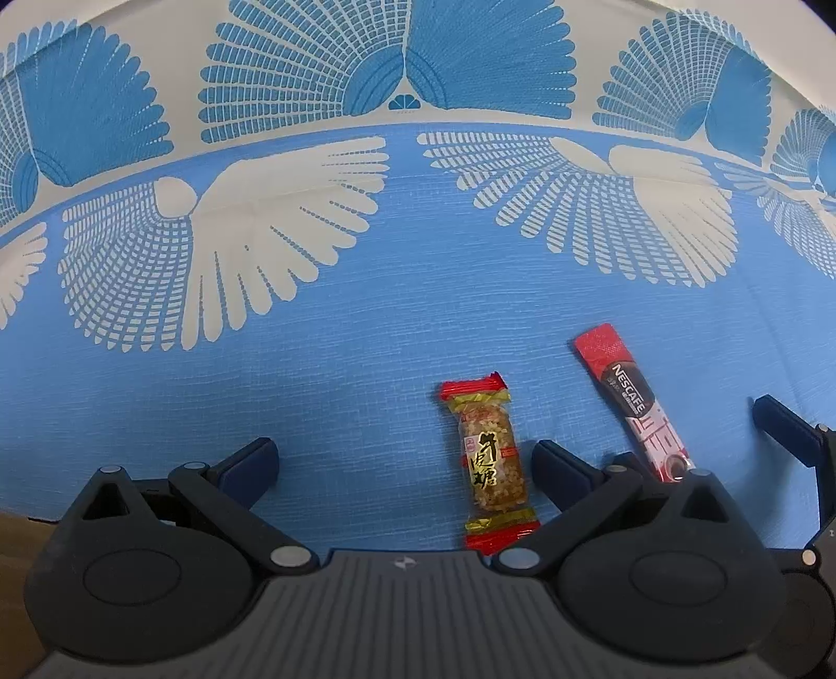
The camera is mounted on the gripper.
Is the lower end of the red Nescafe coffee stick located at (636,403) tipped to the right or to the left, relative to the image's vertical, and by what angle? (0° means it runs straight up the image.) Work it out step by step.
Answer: Ends: lower (679,480); upper (587,329)
Result: 31° to the right.
